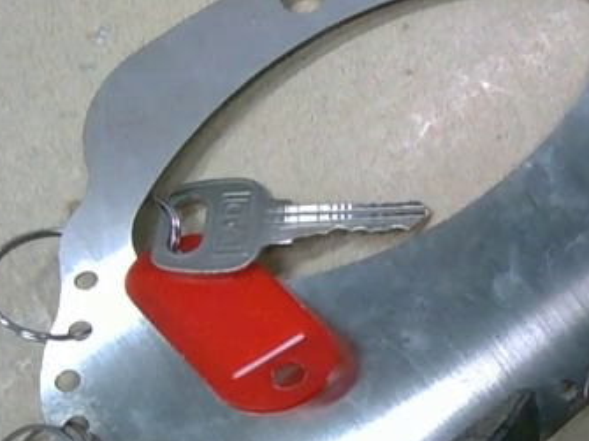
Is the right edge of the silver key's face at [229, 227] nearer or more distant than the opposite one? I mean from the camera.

Nearer.

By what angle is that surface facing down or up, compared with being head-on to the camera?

Up by 36°.

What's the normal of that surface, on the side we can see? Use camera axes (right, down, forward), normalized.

(-0.19, -0.58, -0.79)

